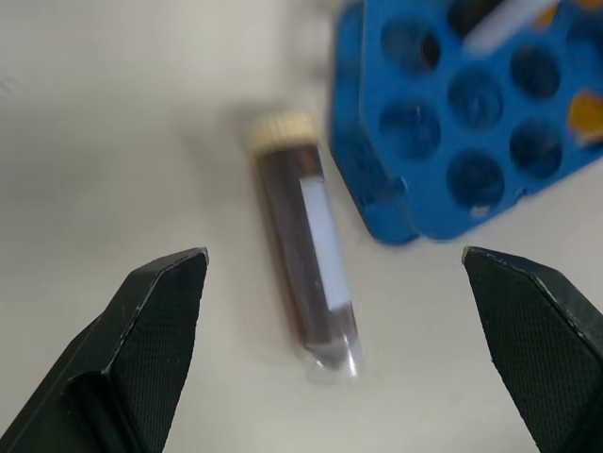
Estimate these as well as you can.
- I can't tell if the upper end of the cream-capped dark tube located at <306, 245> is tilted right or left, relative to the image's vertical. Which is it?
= left
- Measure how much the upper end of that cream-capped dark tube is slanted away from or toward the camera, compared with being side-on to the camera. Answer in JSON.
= {"direction": "toward", "degrees": 5}
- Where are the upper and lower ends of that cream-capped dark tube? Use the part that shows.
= <272, 115> and <342, 380>
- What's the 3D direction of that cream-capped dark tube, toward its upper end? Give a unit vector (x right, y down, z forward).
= x=-0.25, y=-0.97, z=-0.02
